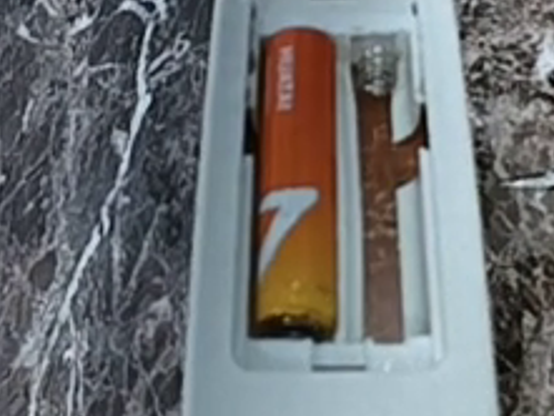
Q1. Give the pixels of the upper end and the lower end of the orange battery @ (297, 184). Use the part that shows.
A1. (298, 28) and (297, 339)

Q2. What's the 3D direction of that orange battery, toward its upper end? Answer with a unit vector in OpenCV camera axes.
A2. x=0.01, y=-0.87, z=0.50

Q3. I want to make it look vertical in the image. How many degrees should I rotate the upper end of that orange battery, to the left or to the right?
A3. 0°

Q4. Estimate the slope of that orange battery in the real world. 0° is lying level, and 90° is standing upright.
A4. 7°

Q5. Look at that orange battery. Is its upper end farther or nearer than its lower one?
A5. Farther

